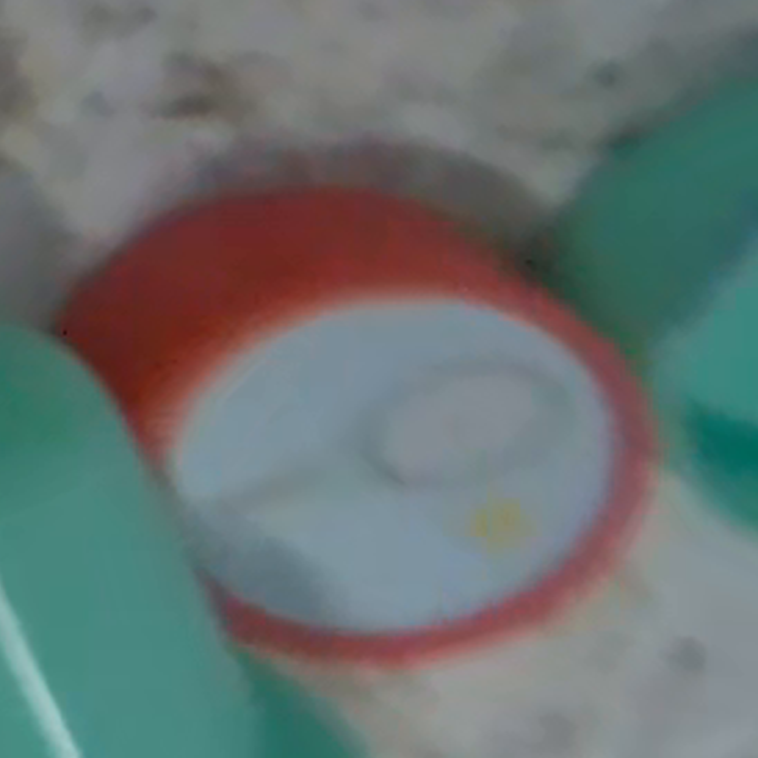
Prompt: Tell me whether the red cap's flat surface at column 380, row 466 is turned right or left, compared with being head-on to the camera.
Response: right

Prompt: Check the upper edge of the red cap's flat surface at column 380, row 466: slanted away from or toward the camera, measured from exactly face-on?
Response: toward

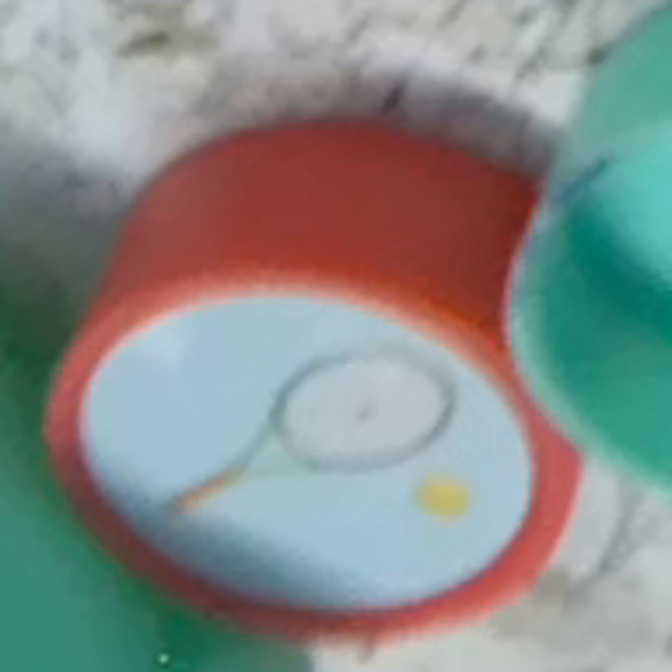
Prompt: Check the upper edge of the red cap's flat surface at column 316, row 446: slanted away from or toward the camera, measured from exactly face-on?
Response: toward

